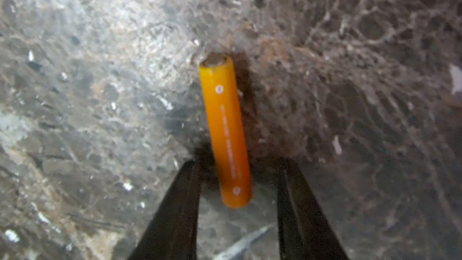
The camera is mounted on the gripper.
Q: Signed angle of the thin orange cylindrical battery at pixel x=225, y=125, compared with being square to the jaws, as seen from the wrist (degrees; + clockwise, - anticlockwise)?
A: -8
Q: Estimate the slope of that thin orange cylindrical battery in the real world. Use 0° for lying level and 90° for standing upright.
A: 1°.
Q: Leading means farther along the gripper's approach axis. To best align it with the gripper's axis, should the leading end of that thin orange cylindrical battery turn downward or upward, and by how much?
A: Turn it downward by 73°.
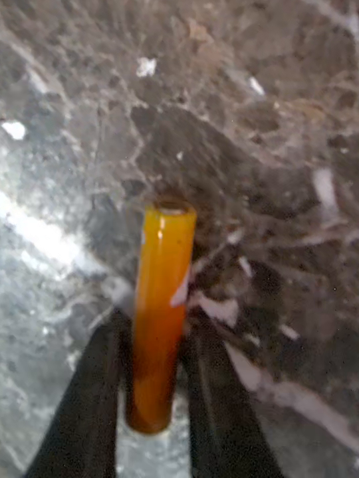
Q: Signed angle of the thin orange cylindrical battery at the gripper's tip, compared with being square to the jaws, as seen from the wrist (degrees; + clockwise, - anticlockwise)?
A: 7
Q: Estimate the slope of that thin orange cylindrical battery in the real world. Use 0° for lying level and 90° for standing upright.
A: 1°.
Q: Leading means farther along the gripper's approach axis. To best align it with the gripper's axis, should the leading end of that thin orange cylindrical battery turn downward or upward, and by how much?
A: Turn it downward by 70°.
